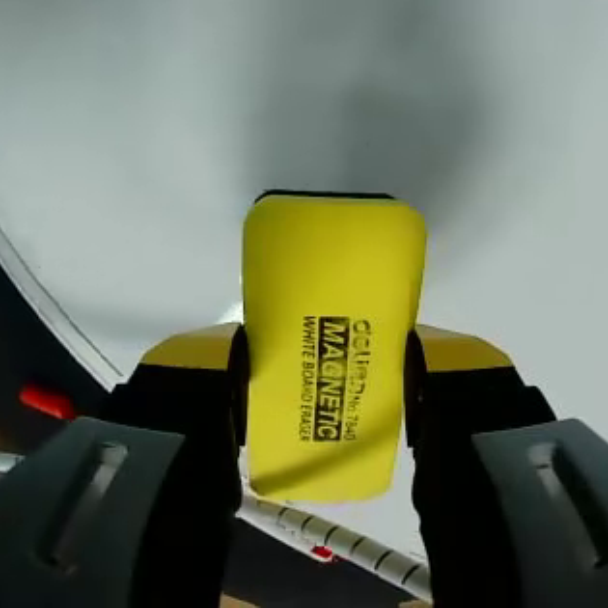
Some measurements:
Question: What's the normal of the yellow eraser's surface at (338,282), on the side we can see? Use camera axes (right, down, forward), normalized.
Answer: [0.03, 0.21, -0.98]

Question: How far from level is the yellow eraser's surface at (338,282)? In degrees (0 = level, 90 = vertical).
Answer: 12 deg

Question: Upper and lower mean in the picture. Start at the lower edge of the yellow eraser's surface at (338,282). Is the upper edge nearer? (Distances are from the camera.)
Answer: yep

